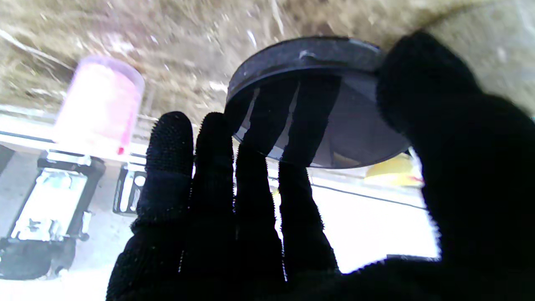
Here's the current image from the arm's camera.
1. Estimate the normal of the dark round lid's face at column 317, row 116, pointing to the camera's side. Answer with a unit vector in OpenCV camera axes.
[-0.14, 0.82, -0.55]
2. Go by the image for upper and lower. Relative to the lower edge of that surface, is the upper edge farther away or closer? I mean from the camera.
closer
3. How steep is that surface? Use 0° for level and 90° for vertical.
16°
